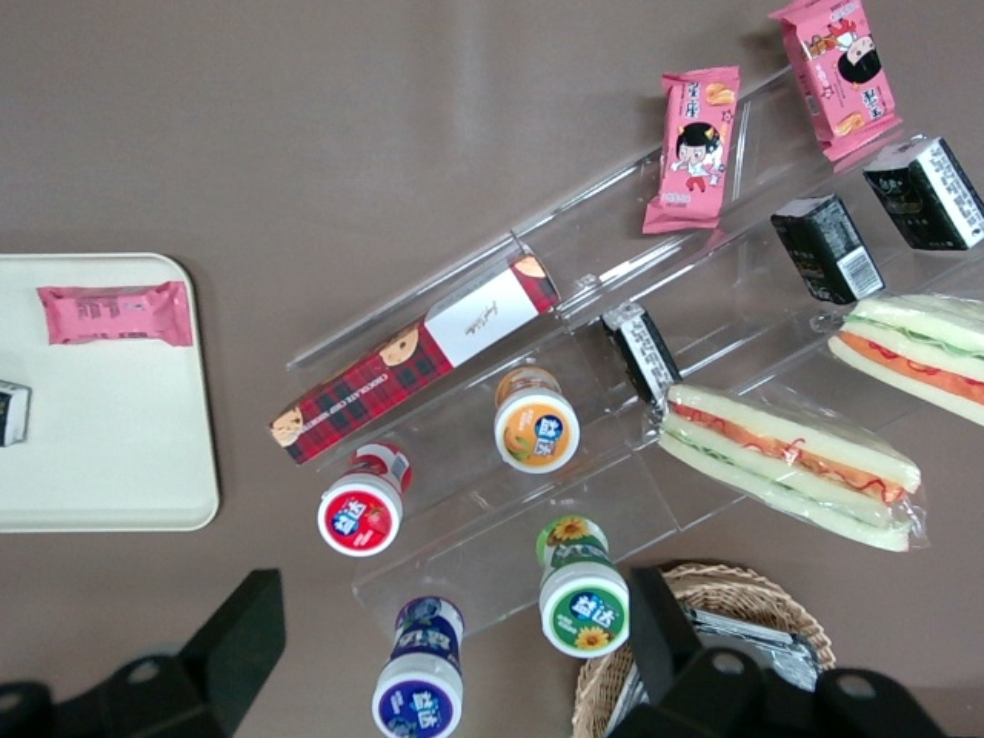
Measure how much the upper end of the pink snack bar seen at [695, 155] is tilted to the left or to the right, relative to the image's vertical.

5° right

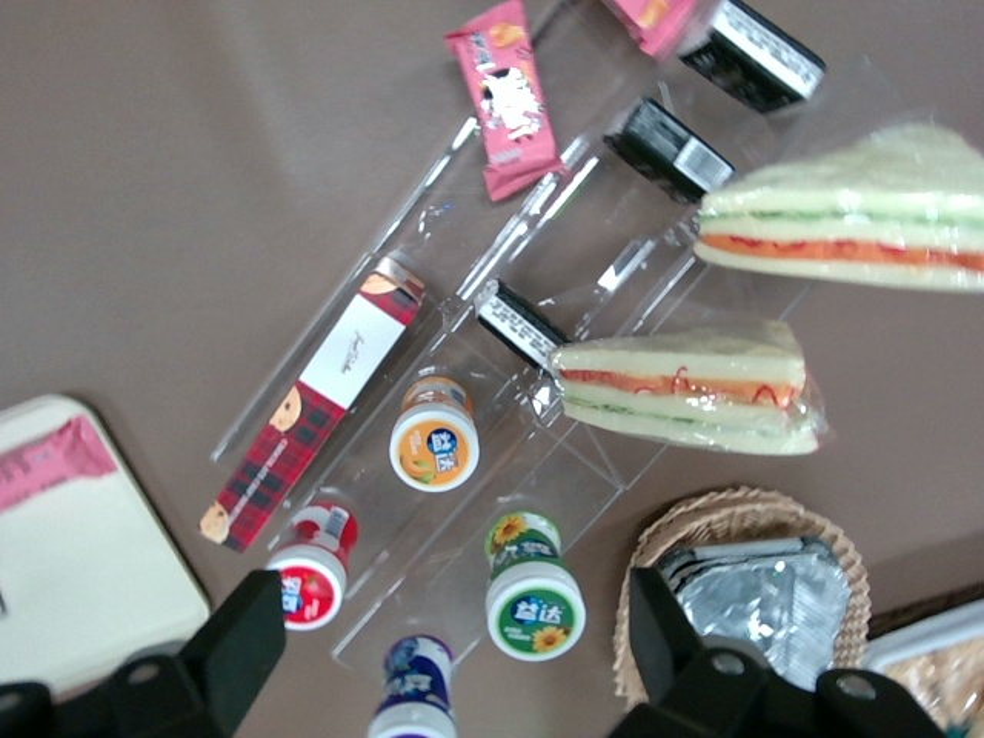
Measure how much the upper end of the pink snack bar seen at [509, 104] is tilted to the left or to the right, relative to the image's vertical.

14° left

